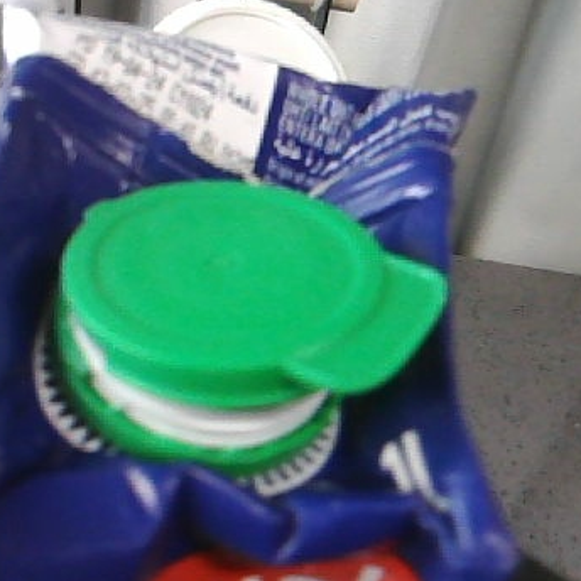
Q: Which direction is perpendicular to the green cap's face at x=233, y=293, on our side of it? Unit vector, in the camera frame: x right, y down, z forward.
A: (0.13, -0.71, -0.70)
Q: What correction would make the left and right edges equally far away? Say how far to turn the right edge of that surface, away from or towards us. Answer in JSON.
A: {"turn": "towards", "degrees": 6}
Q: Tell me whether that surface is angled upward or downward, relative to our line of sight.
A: up
